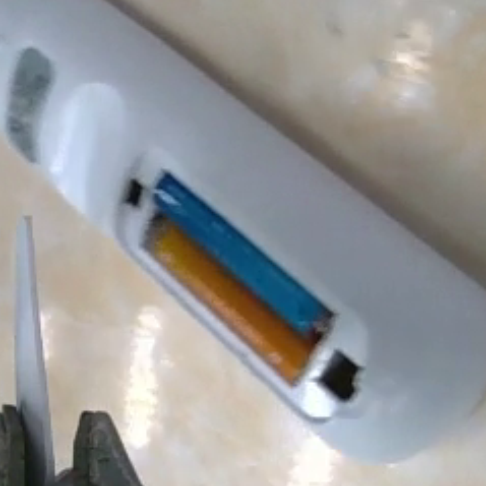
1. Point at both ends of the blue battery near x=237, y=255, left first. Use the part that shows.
x=154, y=183 and x=321, y=329
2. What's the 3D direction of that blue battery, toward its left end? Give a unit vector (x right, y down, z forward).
[-0.70, -0.61, 0.37]
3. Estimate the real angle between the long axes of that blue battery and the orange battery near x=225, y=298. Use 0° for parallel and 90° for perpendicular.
1 degree
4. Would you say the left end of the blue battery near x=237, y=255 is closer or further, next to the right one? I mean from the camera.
further
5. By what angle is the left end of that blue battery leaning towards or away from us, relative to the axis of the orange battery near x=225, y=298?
towards us by 1 degree
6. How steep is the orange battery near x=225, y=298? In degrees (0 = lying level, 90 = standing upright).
1 degree
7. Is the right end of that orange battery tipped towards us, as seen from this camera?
yep
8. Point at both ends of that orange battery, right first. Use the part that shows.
x=306, y=370 and x=147, y=227
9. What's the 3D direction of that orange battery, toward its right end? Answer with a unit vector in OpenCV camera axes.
[0.70, 0.60, -0.39]
